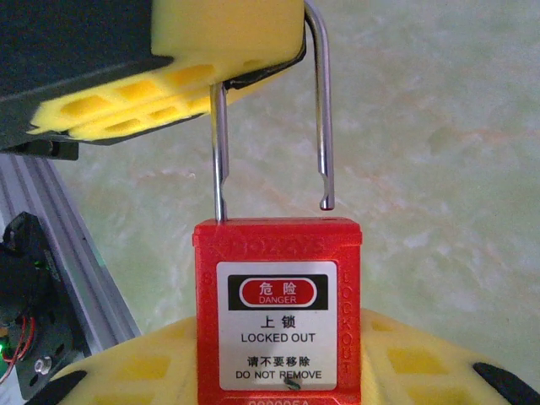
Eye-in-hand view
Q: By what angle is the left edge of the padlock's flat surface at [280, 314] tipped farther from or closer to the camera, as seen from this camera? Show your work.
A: Normal (right, down, forward): x=-0.04, y=-0.04, z=-1.00
Result: 1° farther from the camera
